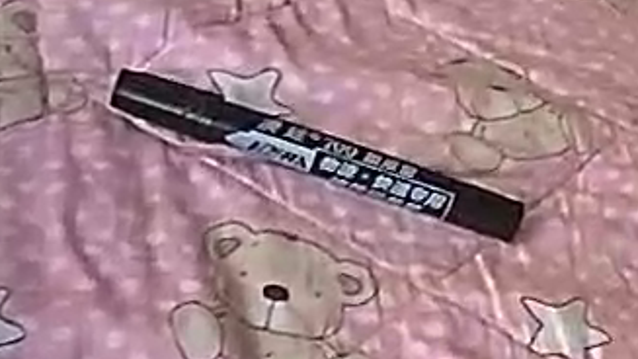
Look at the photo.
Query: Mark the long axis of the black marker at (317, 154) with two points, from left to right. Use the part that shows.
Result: (113, 87) and (520, 225)
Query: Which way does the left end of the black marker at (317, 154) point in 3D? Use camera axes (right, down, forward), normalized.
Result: [-0.95, -0.32, -0.02]
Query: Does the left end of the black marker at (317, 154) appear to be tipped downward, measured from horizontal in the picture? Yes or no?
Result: No.
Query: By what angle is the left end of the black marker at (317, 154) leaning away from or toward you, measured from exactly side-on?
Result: Toward by 1°.
